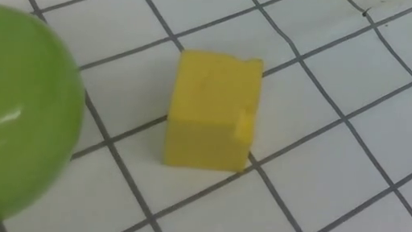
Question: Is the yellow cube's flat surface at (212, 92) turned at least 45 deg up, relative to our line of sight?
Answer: no

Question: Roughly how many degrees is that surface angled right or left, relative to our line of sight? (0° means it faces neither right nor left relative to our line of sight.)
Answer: 6 deg right

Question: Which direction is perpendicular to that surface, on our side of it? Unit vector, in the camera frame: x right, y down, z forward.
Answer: x=0.09, y=-0.53, z=-0.84

